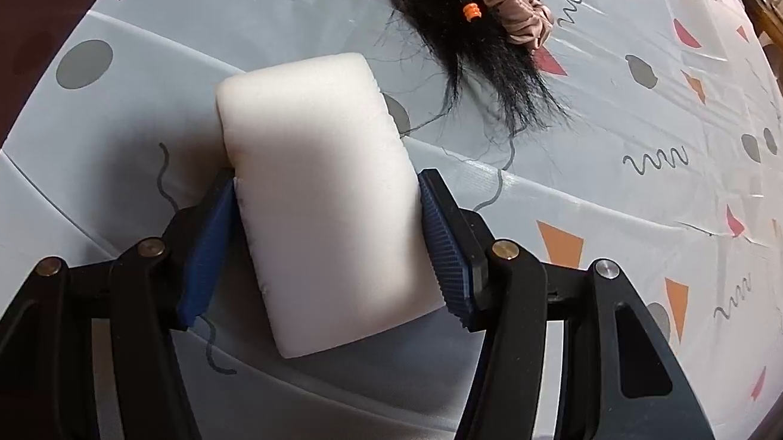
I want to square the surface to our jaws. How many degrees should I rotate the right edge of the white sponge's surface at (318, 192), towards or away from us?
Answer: Turn it away from us by 2°.
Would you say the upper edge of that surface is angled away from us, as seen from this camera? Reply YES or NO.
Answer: YES
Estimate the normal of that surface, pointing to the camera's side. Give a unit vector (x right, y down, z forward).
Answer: (0.13, -0.16, -0.98)
